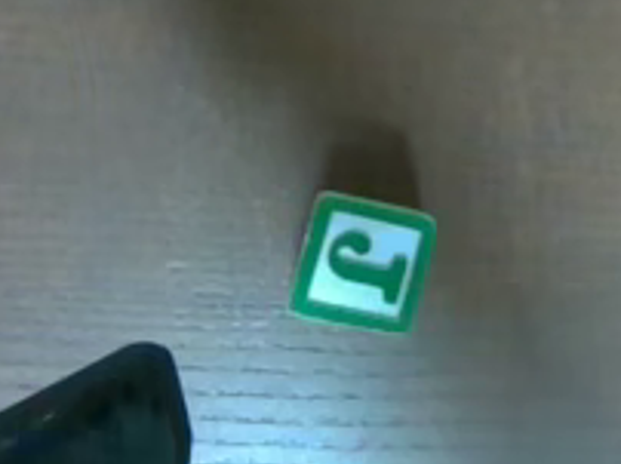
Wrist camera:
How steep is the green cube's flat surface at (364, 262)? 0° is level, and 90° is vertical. 1°.
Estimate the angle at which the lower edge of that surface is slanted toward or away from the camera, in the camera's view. Away by 5°.
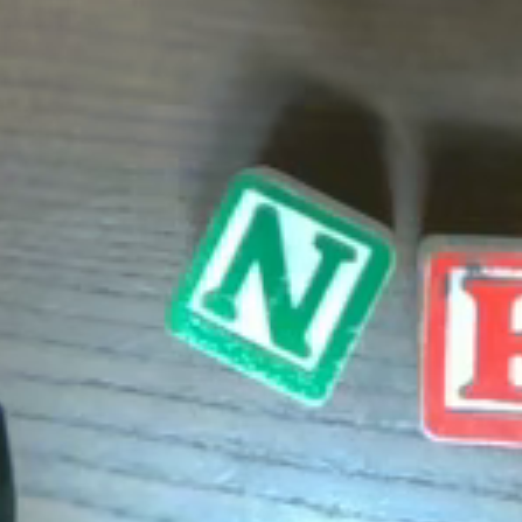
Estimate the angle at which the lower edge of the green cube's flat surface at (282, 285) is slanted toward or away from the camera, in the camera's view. Away by 6°.
